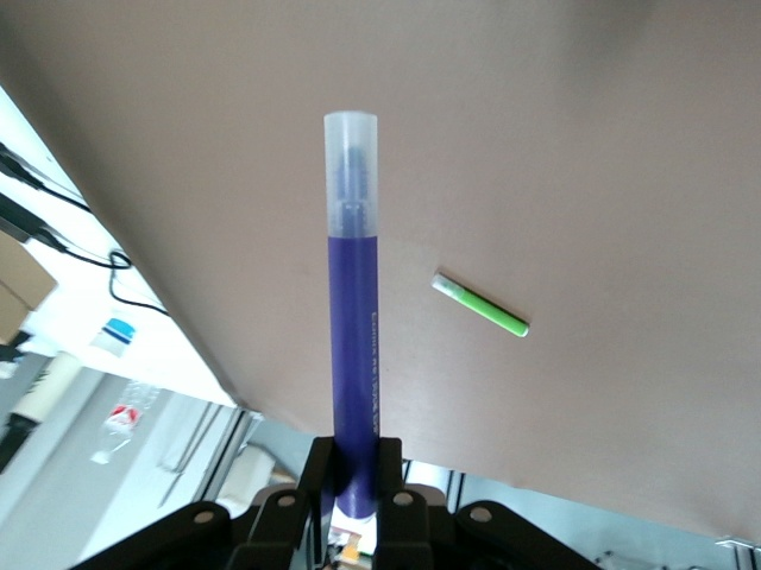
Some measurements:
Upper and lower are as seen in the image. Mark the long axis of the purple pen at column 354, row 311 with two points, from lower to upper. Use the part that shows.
column 357, row 518 and column 350, row 112
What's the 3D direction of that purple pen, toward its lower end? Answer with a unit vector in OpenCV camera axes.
(0.01, 0.98, 0.18)
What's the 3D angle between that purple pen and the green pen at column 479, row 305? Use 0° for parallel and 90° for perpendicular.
59°
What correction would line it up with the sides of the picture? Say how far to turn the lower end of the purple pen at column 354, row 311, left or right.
turn it left by 1°
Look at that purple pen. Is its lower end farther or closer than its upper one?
farther
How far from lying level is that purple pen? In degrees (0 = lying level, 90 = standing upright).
42°
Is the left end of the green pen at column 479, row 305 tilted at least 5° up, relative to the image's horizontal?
yep
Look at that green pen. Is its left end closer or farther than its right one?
closer
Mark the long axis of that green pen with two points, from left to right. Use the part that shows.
column 433, row 278 and column 527, row 332
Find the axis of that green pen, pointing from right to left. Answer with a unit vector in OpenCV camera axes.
(-0.85, -0.47, -0.21)
